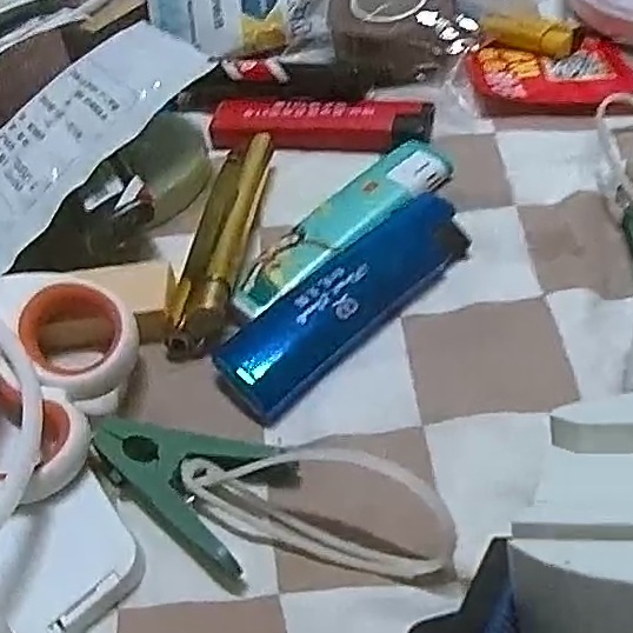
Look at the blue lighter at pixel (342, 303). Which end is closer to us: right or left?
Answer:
left
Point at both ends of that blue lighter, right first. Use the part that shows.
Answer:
(455, 212) and (233, 399)
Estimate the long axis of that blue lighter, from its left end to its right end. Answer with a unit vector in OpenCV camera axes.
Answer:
[0.72, -0.58, 0.39]
